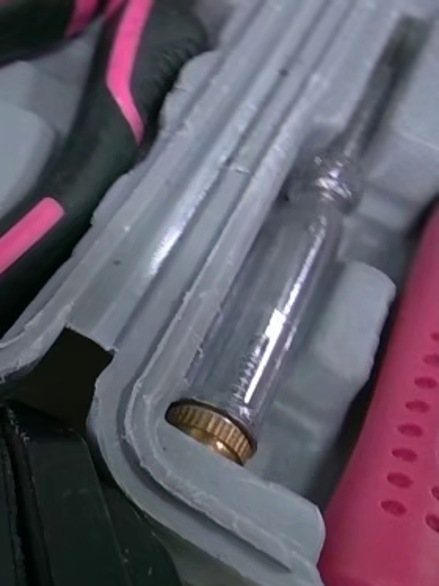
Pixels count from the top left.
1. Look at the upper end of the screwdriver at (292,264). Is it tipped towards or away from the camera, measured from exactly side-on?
Away.
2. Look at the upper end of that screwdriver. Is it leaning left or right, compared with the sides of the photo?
Right.
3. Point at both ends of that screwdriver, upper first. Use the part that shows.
(403,35) and (204,448)
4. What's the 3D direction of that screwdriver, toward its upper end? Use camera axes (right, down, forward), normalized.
[0.32, -0.67, 0.67]
